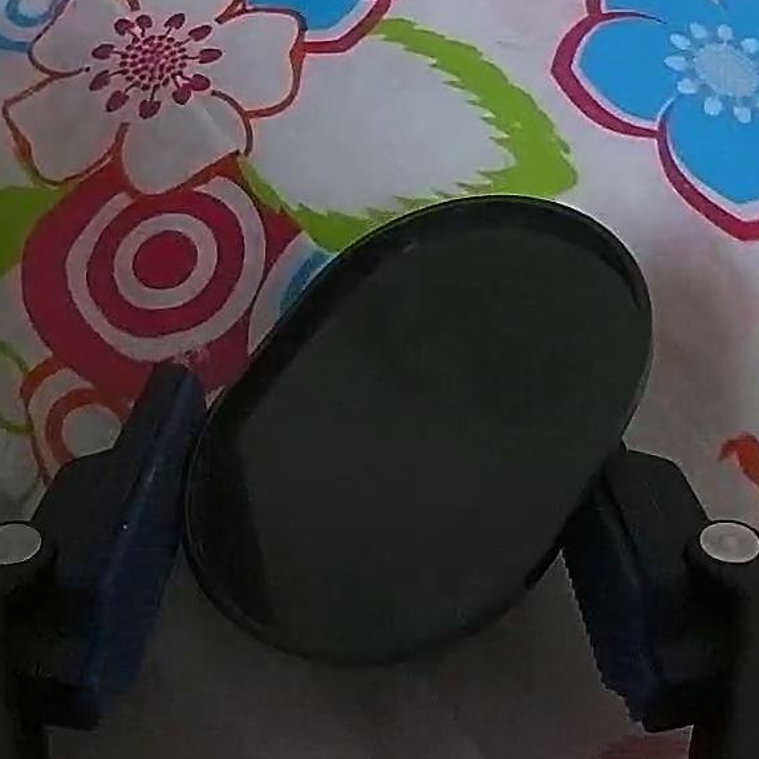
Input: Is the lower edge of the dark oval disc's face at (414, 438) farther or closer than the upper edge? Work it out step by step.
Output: Normal (right, down, forward): [-0.29, -0.54, -0.79]
Result: Closer.
